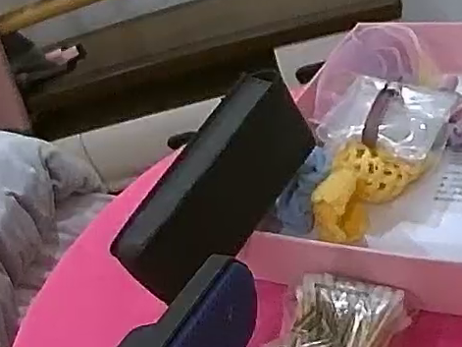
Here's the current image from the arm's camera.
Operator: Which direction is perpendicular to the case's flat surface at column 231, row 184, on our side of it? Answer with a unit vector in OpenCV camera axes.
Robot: x=0.62, y=0.06, z=-0.79
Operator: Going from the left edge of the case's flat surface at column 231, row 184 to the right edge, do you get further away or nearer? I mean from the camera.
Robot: Further away.
